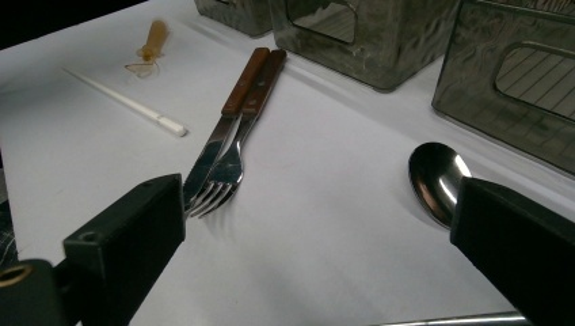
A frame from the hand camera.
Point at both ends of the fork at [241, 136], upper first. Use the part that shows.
[280, 48] and [203, 223]
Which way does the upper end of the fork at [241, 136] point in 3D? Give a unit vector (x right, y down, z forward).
[0.23, -0.78, 0.59]
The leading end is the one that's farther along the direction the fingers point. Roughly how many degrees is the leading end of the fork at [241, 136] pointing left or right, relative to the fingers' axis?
Right by 16 degrees
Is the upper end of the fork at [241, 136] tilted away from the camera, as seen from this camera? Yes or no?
Yes
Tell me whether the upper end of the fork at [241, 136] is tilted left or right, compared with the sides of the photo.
Right
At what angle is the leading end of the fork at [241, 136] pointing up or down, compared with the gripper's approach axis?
Up by 35 degrees
